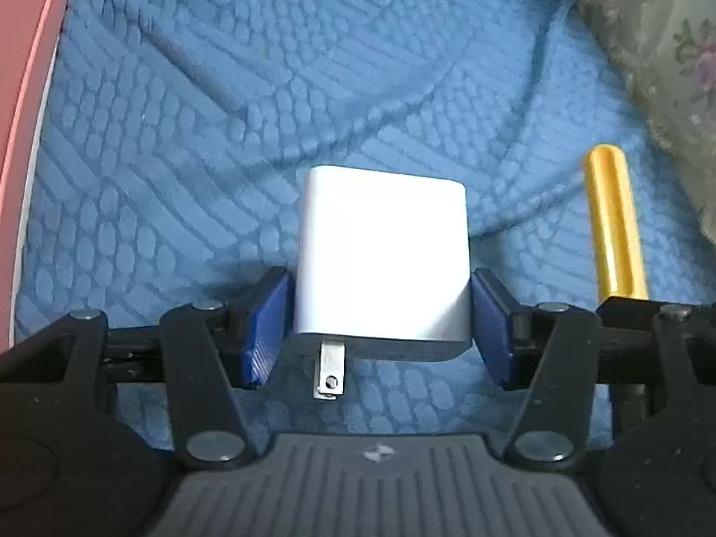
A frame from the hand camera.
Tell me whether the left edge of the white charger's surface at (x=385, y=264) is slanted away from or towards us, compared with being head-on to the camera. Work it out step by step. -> Normal (right, down, forward): x=0.12, y=-0.40, z=-0.91
Result: towards us
